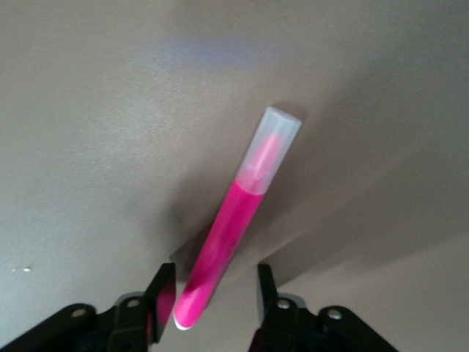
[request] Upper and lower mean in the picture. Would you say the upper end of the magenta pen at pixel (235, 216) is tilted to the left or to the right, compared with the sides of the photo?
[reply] Right.
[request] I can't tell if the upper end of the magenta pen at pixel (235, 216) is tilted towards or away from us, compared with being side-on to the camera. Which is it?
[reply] Towards.
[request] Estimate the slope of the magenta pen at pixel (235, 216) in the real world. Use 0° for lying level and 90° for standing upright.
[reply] 3 degrees.
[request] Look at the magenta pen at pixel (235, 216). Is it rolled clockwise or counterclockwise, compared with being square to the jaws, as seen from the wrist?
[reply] CW.
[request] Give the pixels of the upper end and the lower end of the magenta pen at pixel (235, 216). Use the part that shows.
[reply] (287, 114) and (177, 328)
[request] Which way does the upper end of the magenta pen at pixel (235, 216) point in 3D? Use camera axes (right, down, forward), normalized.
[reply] x=0.41, y=-0.85, z=-0.33
